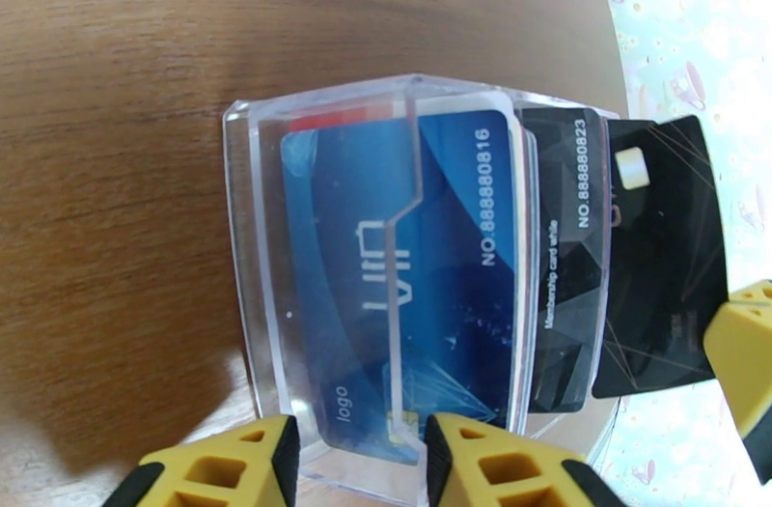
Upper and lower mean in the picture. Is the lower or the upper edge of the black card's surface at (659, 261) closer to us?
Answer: Upper
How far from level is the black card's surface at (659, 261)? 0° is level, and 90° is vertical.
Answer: 71°
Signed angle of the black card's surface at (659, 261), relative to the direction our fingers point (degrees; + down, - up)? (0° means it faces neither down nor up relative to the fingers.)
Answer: -20
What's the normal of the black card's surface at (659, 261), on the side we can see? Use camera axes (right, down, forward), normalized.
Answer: x=-0.45, y=0.18, z=-0.87
